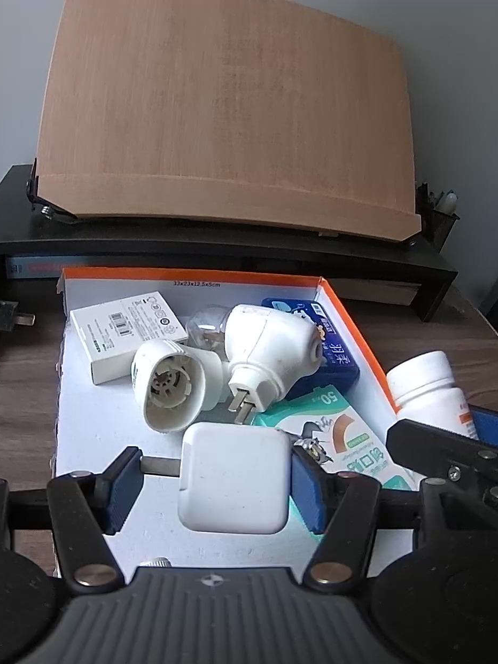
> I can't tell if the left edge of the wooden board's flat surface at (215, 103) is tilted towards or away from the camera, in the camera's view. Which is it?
towards
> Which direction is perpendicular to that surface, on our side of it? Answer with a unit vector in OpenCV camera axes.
(0.35, 0.14, -0.93)
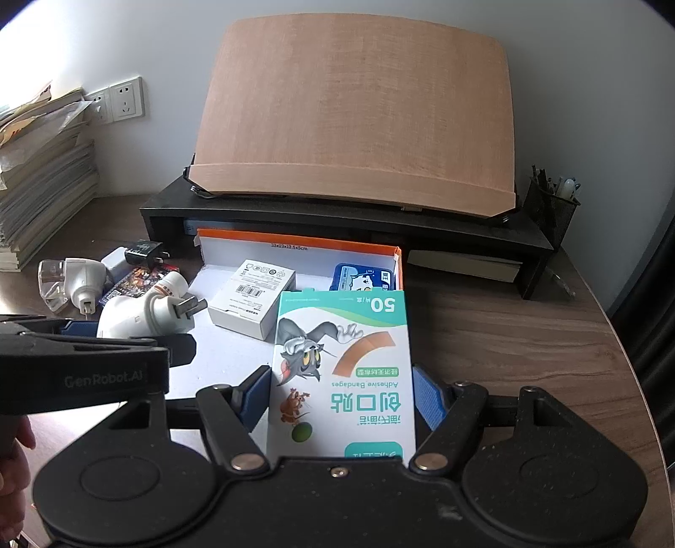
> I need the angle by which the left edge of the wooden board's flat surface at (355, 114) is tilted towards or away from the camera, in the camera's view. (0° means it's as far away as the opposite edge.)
1° away
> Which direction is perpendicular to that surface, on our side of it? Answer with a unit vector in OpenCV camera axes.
(-0.08, 0.07, -0.99)
